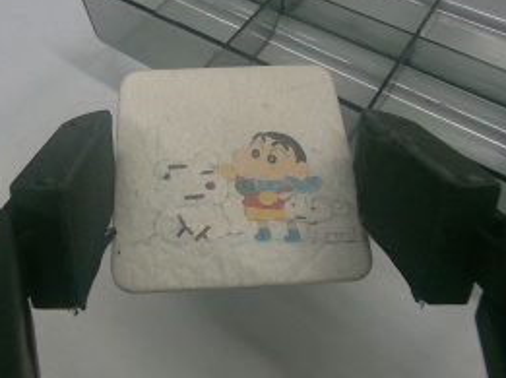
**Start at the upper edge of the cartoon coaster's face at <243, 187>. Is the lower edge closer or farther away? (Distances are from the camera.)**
Closer

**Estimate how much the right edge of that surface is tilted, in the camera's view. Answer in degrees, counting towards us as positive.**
-6

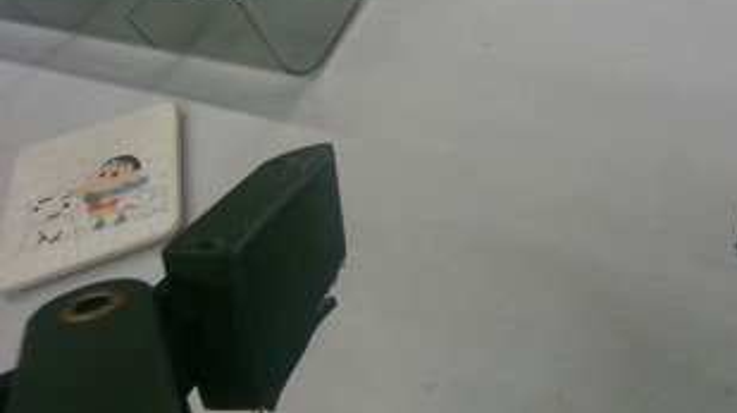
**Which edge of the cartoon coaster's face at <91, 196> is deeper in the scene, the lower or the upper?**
Upper

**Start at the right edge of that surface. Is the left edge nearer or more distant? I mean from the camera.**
More distant

